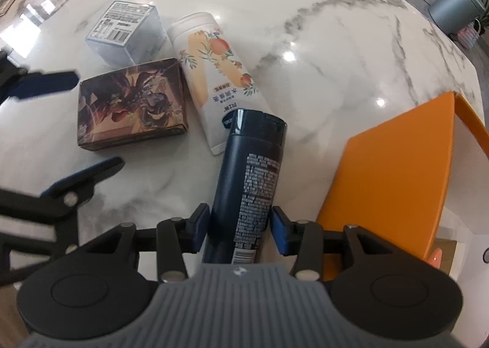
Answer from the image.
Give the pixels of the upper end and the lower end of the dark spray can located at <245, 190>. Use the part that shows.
<260, 111> and <228, 268>
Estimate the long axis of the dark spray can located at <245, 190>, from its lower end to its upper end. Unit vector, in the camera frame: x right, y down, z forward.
[0.20, -0.98, 0.04]
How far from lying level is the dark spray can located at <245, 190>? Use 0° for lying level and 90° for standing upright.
3 degrees
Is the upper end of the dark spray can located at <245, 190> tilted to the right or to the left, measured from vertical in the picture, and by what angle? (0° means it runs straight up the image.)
to the right by 12 degrees
